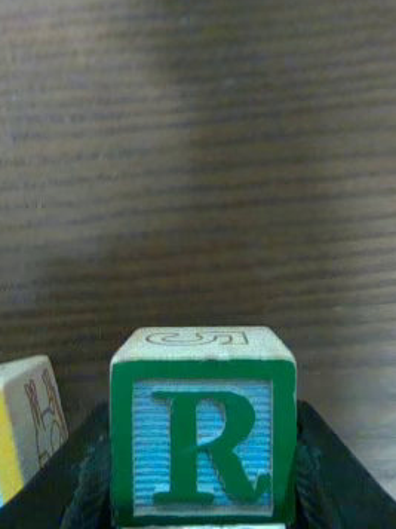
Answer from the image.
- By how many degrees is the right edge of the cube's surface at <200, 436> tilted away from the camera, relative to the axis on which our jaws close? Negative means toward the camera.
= 1
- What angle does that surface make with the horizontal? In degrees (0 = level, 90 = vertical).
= 1°
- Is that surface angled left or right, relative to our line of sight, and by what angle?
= right by 2°
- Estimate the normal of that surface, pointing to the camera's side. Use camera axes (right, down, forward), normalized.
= x=0.03, y=-0.06, z=-1.00
